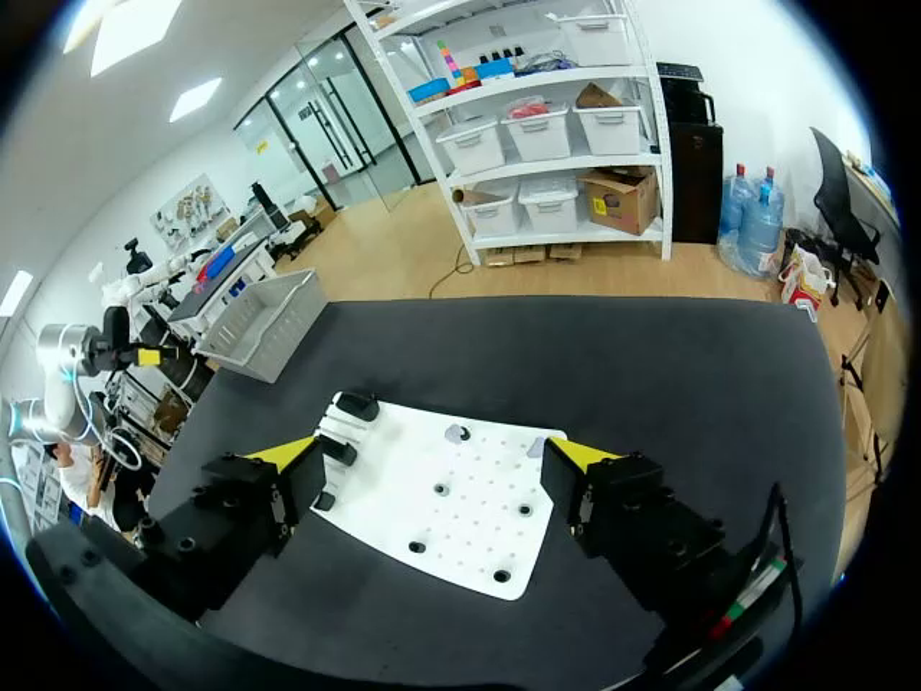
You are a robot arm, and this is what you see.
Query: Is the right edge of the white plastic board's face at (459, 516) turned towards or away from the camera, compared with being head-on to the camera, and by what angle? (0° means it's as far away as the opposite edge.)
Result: towards the camera by 20°
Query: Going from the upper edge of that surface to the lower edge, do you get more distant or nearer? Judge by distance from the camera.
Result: nearer
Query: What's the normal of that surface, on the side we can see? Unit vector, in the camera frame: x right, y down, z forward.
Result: x=-0.34, y=-0.62, z=-0.71
